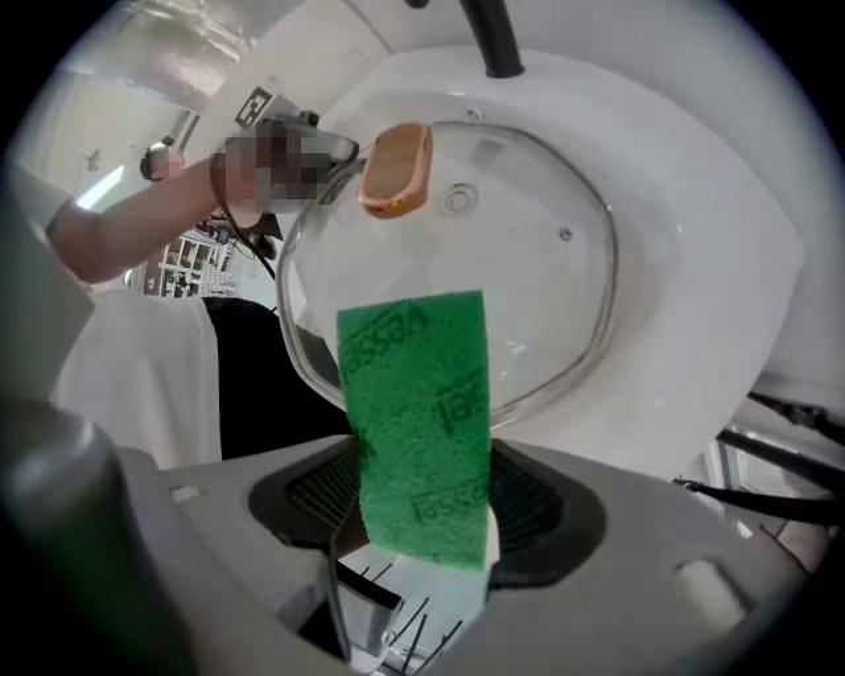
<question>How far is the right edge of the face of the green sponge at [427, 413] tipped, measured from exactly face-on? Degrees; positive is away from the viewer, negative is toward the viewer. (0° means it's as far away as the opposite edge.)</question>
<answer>-5</answer>
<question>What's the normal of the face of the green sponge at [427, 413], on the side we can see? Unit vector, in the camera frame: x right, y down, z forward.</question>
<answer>x=-0.11, y=-0.05, z=-0.99</answer>
